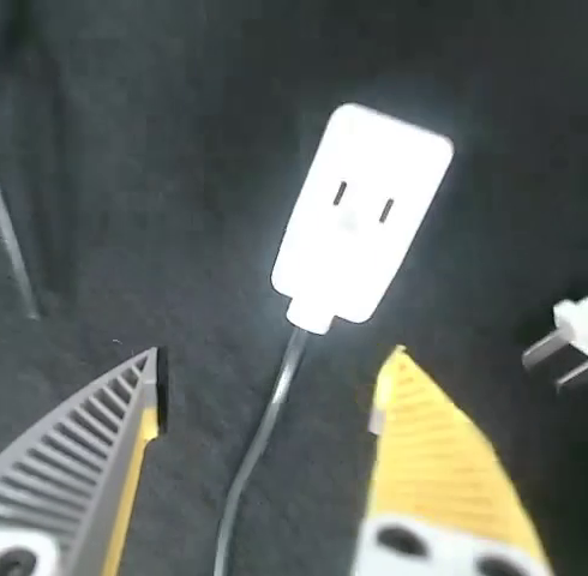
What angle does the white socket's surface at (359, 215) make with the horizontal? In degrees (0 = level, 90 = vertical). 6°
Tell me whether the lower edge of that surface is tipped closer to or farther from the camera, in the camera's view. farther from the camera
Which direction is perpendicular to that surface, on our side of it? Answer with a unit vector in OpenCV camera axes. [-0.06, 0.34, -0.94]
